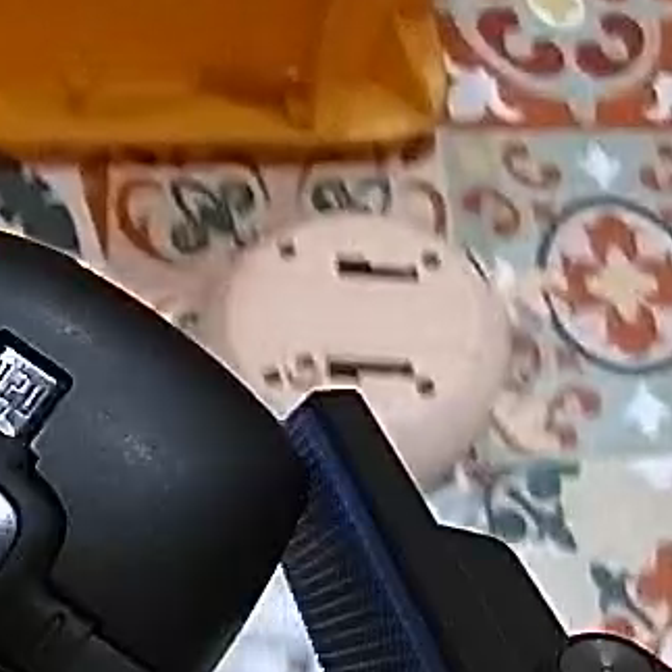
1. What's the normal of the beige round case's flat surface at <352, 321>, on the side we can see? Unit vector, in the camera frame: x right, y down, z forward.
[0.03, -0.54, -0.84]
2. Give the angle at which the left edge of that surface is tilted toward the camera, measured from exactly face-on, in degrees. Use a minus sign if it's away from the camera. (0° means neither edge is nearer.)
3
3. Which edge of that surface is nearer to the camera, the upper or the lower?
The lower edge.
